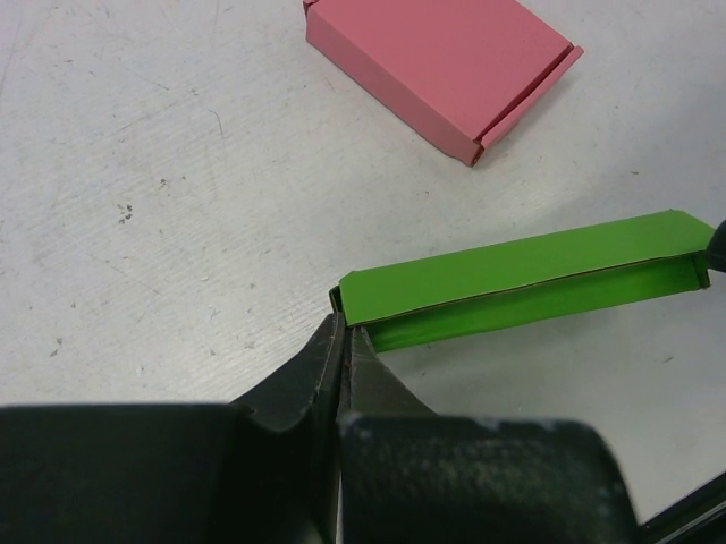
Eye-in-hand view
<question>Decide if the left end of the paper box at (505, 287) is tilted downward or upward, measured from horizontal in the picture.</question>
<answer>Downward</answer>
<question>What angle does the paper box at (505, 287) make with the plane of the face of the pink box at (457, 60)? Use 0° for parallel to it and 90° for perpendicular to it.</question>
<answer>0 deg</answer>
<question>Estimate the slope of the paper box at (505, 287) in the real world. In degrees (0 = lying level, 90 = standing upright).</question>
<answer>0 deg</answer>
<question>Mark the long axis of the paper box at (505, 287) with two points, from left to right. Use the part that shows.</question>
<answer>(335, 320) and (717, 245)</answer>
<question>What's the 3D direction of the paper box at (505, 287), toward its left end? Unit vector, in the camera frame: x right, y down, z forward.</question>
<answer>(-0.98, 0.19, -0.03)</answer>
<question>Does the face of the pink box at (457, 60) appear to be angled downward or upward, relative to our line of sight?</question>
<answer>Upward</answer>
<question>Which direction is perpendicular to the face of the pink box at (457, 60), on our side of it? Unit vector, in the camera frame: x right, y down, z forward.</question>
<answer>(-0.02, -0.20, -0.98)</answer>
